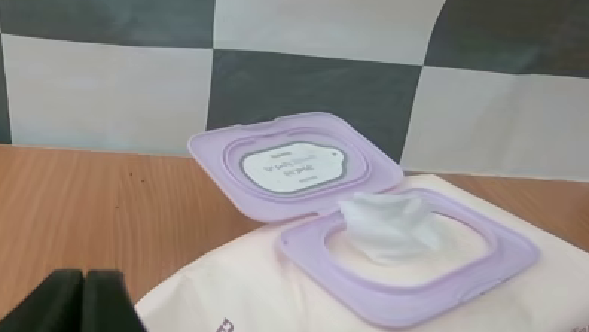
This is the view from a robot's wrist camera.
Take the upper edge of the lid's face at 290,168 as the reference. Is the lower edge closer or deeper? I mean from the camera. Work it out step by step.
Normal (right, down, forward): [0.28, -0.79, -0.54]
Result: closer
